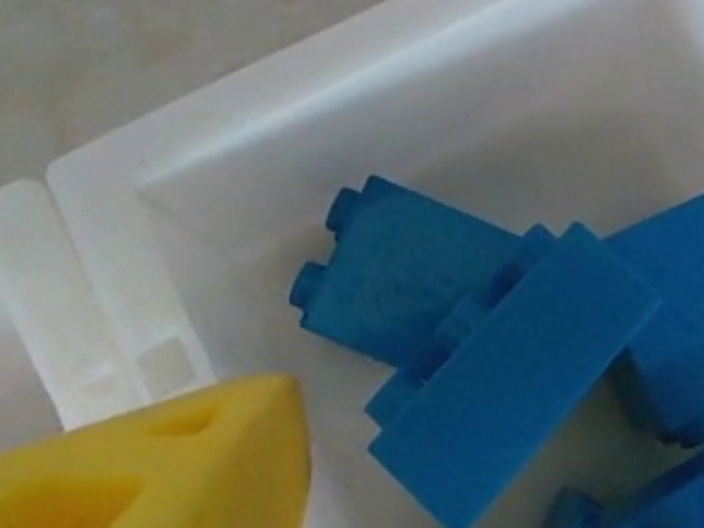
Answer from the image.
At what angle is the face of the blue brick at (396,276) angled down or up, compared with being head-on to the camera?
up by 5°
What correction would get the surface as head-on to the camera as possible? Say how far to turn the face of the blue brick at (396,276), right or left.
turn it right by 4°
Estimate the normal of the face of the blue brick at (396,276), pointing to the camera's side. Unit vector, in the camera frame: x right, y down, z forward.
[-0.11, -0.11, -0.99]
